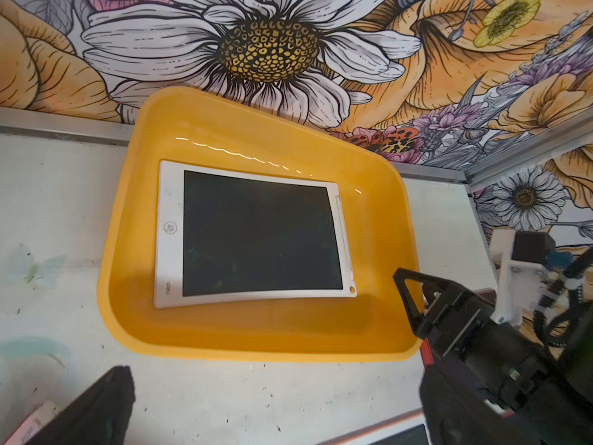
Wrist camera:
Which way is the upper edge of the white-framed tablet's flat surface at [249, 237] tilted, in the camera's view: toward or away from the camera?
Away from the camera.

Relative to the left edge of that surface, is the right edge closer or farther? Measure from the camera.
Farther.

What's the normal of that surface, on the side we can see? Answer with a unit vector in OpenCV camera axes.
[0.44, -0.34, -0.83]

